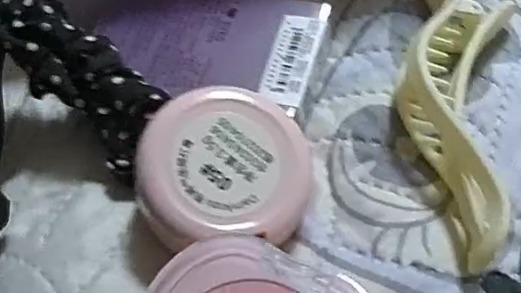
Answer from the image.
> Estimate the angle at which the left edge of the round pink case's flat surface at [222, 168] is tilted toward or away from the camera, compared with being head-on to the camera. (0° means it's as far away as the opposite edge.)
6 deg toward
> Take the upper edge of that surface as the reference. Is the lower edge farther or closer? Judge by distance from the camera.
closer
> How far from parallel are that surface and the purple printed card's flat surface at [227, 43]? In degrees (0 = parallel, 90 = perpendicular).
21 deg
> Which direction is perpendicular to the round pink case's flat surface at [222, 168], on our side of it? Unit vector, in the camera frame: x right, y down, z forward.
(0.16, -0.37, -0.92)
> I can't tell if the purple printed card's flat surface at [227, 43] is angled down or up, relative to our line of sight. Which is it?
up
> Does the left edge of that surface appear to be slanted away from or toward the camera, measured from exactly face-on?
away
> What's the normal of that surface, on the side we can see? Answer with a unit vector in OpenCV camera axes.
(-0.19, -0.49, -0.85)
